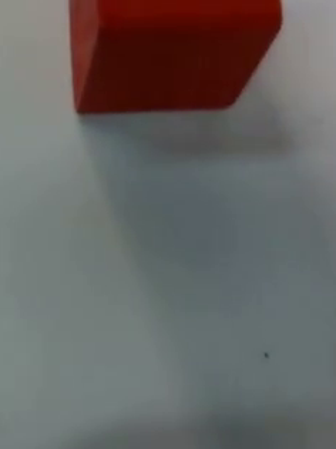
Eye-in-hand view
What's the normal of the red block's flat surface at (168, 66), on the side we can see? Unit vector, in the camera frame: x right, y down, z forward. [0.07, 0.92, -0.38]
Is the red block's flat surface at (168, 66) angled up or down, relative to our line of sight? Down
